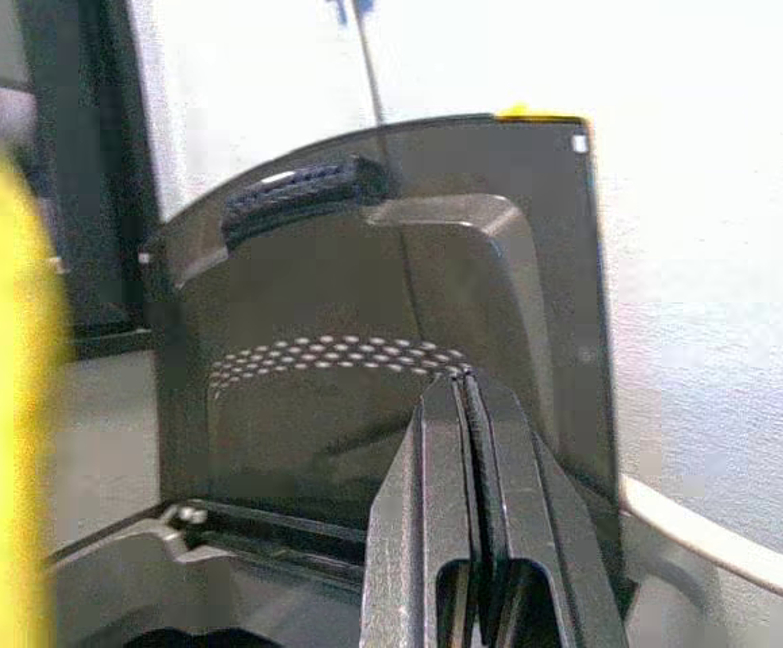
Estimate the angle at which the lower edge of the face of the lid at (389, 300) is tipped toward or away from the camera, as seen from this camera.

7 deg away

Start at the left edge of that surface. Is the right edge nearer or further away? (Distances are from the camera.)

Nearer

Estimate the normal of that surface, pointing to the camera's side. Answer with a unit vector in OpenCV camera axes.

x=-0.59, y=0.14, z=-0.80

